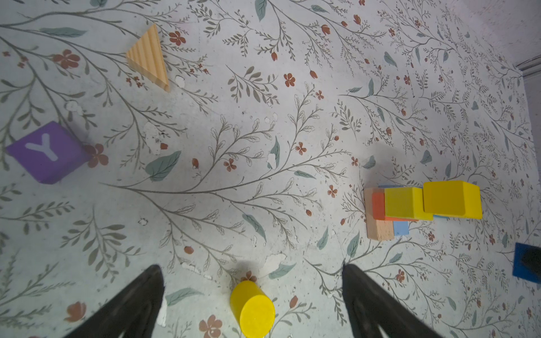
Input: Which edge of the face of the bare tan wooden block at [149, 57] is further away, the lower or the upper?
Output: The upper edge
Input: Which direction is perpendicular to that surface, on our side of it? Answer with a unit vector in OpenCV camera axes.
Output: x=0.42, y=-0.14, z=-0.90
